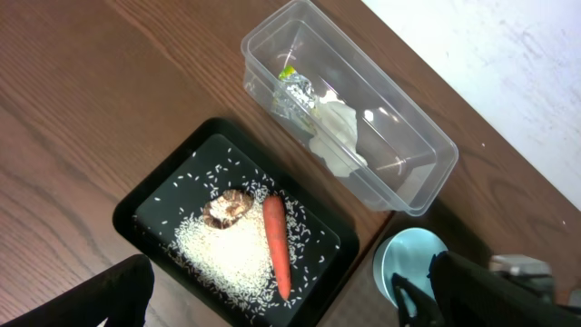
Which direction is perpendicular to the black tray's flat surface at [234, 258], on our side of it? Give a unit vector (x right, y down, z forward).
(0.27, -0.23, -0.94)
